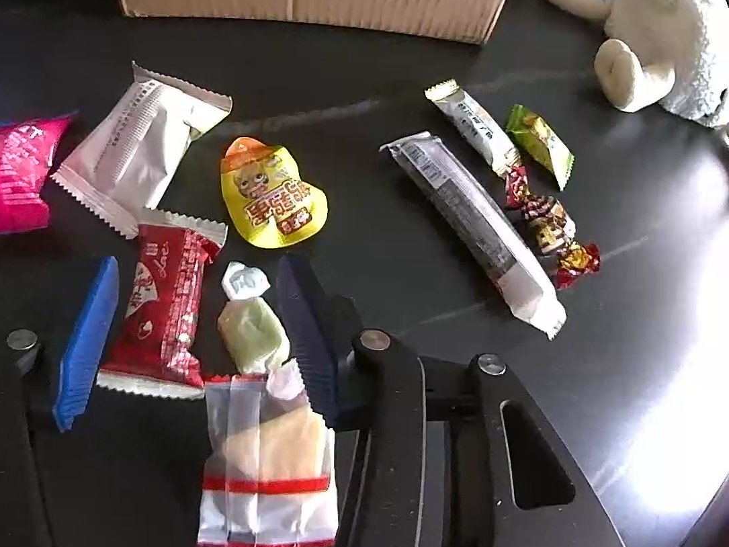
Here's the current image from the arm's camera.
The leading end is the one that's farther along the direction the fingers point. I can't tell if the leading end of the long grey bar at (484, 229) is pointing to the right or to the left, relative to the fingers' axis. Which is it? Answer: To the left
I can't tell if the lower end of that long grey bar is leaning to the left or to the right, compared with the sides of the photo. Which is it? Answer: To the right
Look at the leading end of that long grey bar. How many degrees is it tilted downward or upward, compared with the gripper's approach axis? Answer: 36° upward
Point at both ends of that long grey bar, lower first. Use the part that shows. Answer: (552, 338) and (403, 126)
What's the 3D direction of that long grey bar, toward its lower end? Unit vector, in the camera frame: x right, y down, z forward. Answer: x=0.54, y=0.83, z=-0.14
